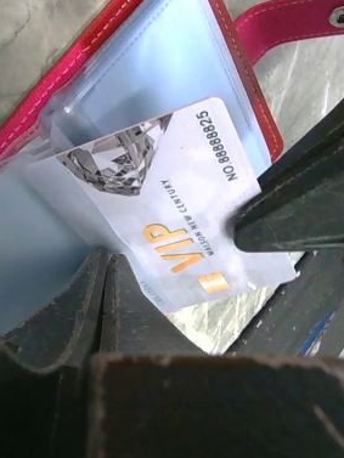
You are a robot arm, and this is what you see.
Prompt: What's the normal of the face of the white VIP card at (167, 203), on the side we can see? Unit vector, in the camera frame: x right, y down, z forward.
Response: x=0.06, y=0.75, z=-0.66

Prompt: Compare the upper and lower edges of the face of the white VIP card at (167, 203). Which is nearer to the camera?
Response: Upper.

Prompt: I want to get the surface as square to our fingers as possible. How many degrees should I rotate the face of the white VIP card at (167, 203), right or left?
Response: 0°.

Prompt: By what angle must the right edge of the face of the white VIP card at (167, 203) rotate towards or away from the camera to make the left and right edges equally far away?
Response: Turn it towards the camera by 4°.

